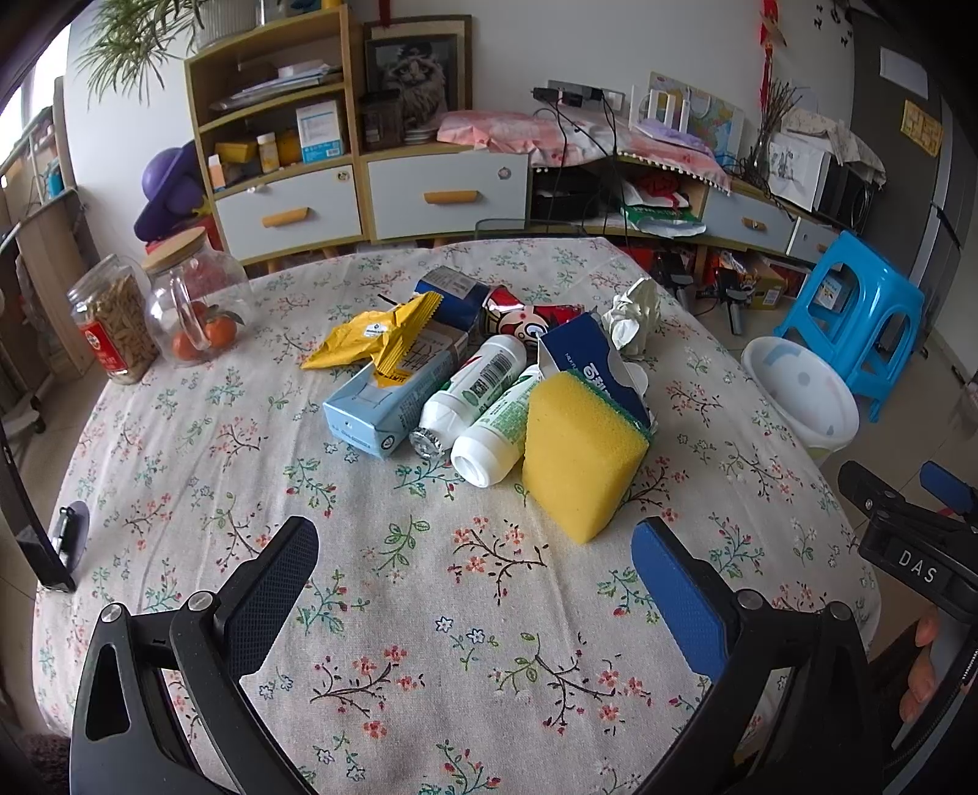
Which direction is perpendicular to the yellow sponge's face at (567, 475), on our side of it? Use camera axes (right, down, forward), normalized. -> x=-0.80, y=0.41, z=-0.43
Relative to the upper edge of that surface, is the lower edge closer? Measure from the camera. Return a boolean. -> false
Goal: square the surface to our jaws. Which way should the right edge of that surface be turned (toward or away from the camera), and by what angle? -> turn it 55 degrees away from the camera
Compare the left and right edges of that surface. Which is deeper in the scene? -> left
